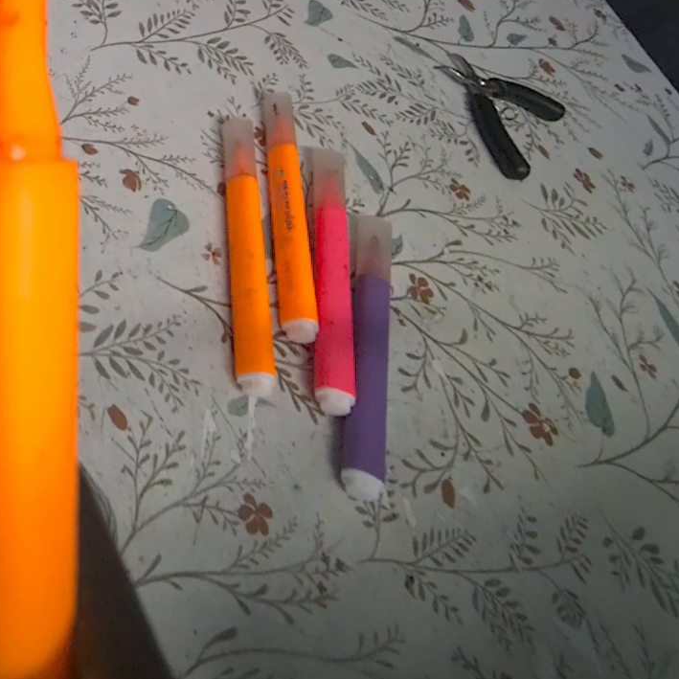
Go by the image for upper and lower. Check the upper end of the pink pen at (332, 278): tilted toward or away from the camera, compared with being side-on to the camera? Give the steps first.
Ends: upper (325, 149); lower (339, 416)
Axis, lower to upper (right, down, forward): [0.01, -0.88, 0.48]
Result: away

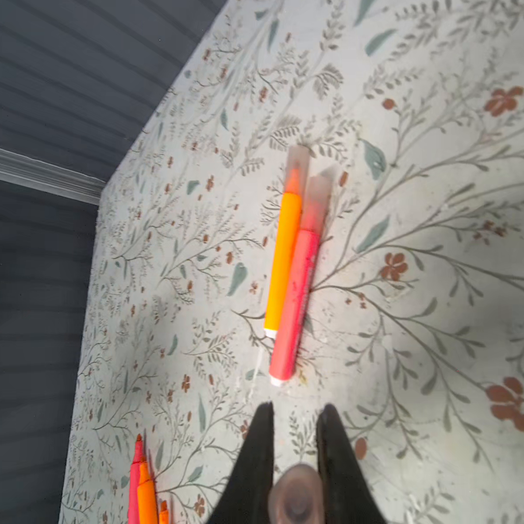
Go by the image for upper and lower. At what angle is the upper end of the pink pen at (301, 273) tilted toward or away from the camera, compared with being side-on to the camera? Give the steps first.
Ends: upper (324, 166); lower (277, 385)
Axis, lower to upper (right, down, forward): [0.22, -0.97, 0.00]
Result: 1° toward

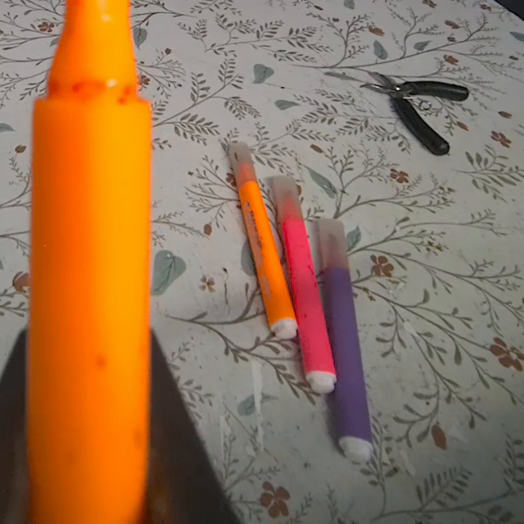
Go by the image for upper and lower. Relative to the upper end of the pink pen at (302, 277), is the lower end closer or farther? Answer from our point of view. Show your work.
Ends: lower (325, 393); upper (282, 175)
Axis, upper to lower (right, down, forward): [0.08, 0.83, -0.56]
Result: closer

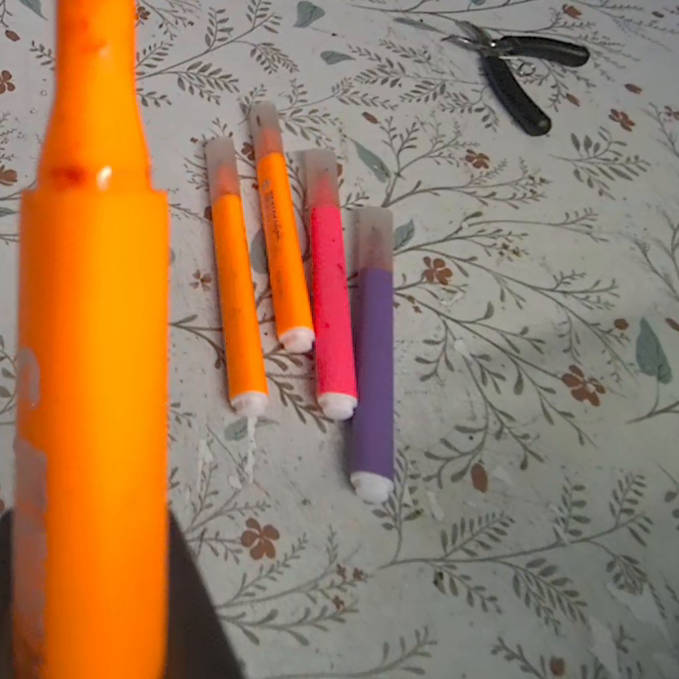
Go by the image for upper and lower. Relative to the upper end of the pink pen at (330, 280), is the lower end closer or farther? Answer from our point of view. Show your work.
Ends: lower (339, 420); upper (320, 149)
Axis, upper to lower (right, down, forward): [0.03, 0.88, -0.47]
Result: closer

